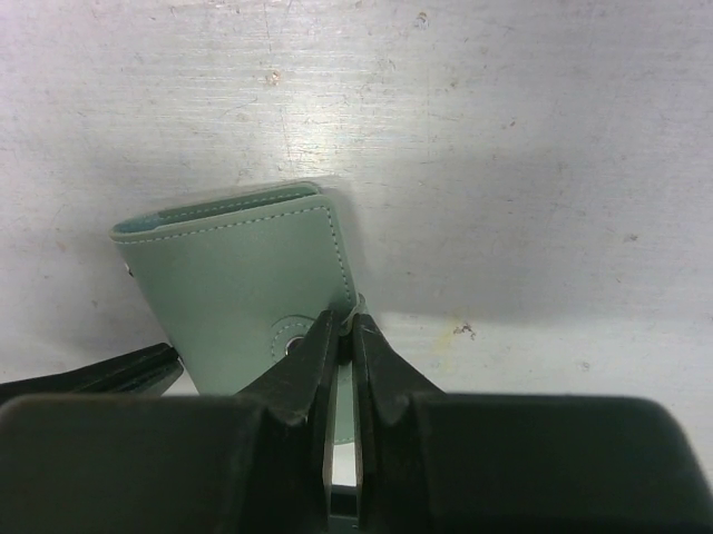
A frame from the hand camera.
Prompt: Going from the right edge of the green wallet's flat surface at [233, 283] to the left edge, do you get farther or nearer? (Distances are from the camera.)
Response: Farther.

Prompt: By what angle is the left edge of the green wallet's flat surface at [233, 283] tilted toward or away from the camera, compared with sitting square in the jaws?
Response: Away from the camera by 7°.

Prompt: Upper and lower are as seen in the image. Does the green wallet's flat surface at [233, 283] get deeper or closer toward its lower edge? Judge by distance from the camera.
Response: Deeper.

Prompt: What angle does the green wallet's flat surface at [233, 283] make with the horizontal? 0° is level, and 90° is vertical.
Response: 4°.

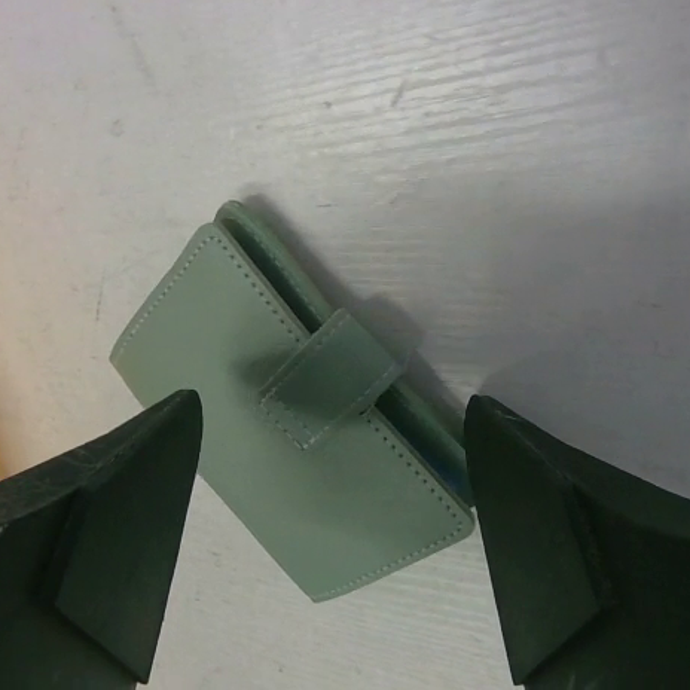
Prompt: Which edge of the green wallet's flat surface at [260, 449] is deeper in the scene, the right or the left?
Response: The left edge.

